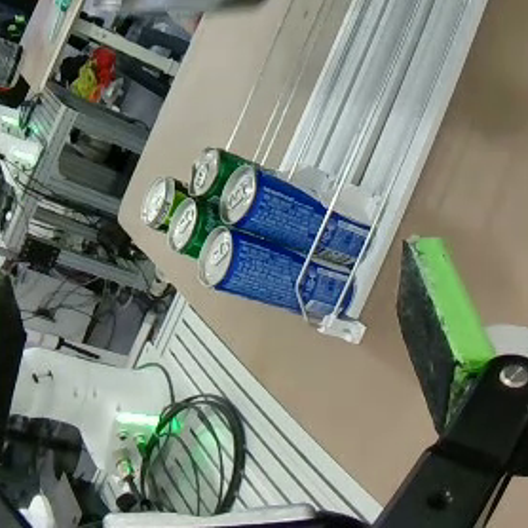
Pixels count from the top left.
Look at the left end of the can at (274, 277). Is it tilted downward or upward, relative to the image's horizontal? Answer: Up.
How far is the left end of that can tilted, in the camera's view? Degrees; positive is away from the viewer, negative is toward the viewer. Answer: -30
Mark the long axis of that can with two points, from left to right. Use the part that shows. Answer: (200, 253) and (350, 299)
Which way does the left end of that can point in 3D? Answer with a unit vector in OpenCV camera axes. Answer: (-0.84, -0.27, -0.48)
